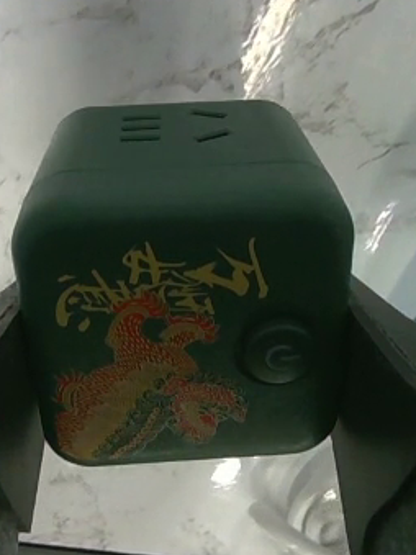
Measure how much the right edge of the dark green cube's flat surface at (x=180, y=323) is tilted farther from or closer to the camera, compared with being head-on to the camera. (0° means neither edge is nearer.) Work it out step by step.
Normal (right, down, forward): (0.09, 0.47, -0.88)
Result: farther by 4°
